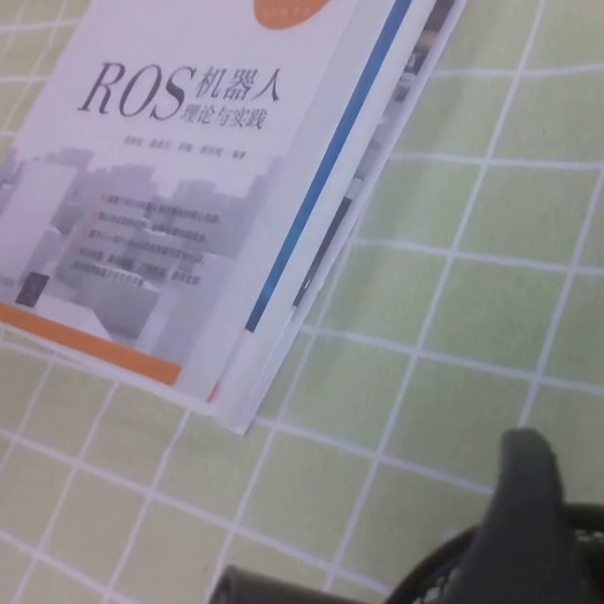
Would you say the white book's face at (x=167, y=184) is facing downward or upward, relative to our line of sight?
Upward.
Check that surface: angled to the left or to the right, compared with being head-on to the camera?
To the left.
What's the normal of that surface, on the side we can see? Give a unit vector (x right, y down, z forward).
(-0.55, -0.40, -0.73)
